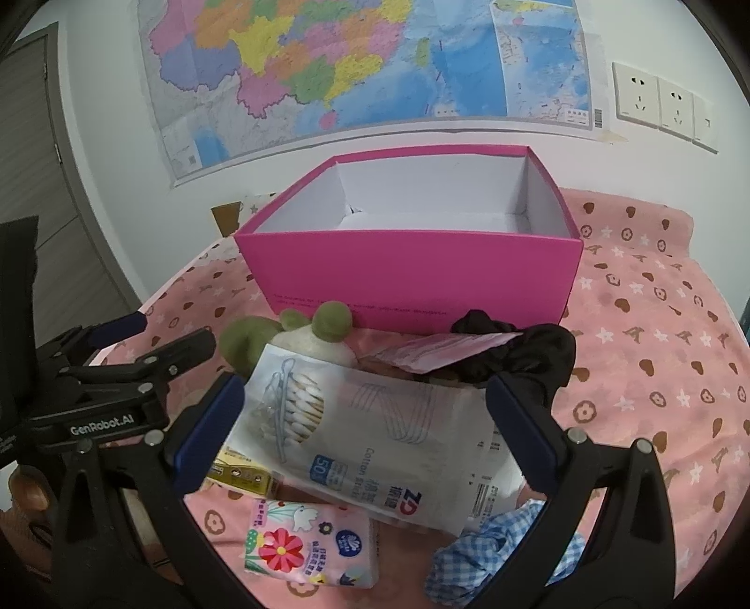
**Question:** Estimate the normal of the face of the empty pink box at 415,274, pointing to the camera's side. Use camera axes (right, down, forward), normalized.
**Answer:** x=-0.31, y=0.69, z=-0.65

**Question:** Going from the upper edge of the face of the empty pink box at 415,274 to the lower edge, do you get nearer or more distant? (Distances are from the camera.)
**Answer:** more distant

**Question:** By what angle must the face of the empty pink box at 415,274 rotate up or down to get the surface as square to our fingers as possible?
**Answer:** turn it 30° up

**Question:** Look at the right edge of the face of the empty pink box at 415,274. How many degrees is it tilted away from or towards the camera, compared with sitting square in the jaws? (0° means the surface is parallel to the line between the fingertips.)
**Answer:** 20° towards

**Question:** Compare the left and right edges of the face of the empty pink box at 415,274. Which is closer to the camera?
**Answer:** right

